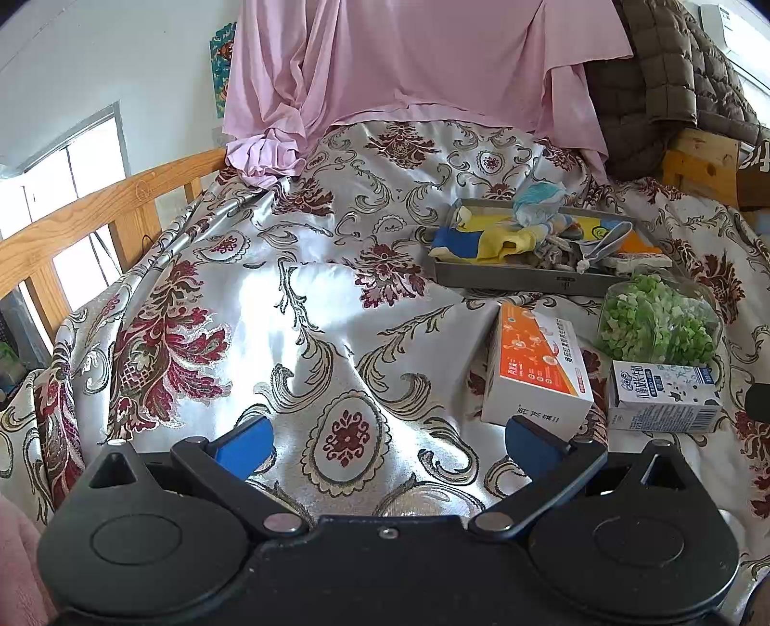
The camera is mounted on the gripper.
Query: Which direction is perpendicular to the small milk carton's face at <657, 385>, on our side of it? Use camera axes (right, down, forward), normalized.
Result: (-0.16, -0.84, -0.52)
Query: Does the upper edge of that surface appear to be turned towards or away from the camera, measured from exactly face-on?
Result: Away
